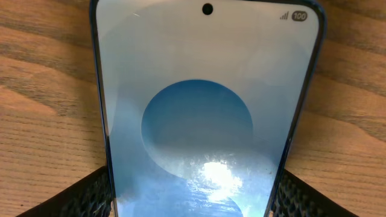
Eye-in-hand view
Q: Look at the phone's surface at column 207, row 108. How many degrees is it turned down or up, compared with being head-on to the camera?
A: Down by 21°
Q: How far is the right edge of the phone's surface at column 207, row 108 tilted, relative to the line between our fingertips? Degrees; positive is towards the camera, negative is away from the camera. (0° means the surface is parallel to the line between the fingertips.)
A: 1
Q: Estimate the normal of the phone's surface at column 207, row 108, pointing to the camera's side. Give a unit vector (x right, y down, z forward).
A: x=-0.03, y=0.36, z=-0.93
